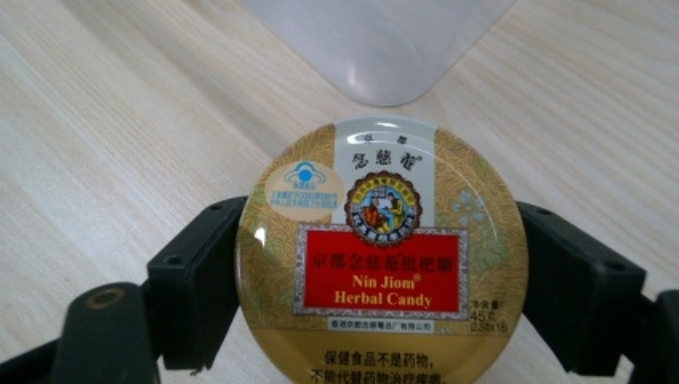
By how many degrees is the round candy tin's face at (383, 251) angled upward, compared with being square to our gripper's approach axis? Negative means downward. 25
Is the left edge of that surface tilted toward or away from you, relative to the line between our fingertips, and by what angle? 0 degrees
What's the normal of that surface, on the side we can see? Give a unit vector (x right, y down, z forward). (0.00, -0.14, -0.99)
